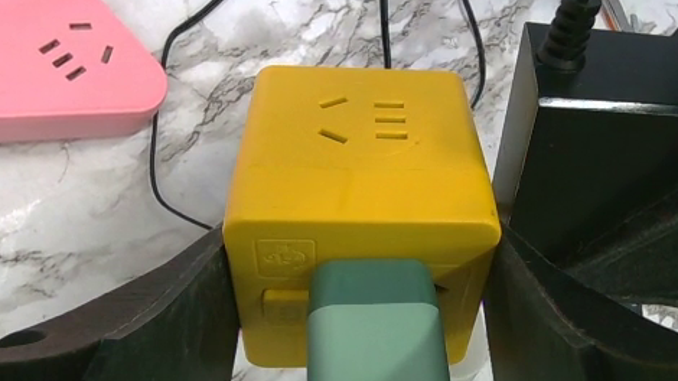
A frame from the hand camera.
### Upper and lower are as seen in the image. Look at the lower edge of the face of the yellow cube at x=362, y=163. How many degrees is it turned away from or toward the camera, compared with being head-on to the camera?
Toward the camera by 47°.

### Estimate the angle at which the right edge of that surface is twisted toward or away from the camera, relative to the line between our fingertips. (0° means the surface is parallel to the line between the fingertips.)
Away from the camera by 4°.

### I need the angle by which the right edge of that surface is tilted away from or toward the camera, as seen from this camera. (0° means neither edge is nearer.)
Away from the camera by 3°.

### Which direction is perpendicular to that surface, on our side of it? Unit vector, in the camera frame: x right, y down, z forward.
(0.01, -0.70, -0.72)

